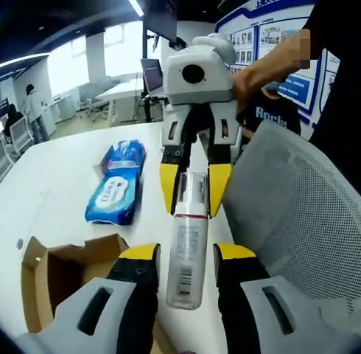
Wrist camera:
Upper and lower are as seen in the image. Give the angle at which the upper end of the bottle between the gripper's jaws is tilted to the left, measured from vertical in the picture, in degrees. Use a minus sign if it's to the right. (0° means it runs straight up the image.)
-3
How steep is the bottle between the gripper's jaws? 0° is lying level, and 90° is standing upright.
22 deg
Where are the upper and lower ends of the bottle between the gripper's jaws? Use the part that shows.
(193, 172) and (185, 309)
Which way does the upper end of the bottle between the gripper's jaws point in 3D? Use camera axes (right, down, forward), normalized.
[0.08, -0.89, 0.45]
